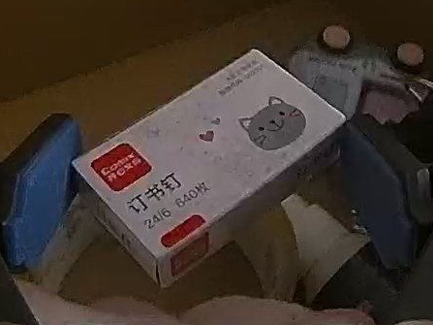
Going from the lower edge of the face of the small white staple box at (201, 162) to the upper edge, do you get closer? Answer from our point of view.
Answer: no
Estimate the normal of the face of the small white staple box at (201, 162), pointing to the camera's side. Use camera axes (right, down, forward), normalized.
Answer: x=0.00, y=-0.56, z=-0.83
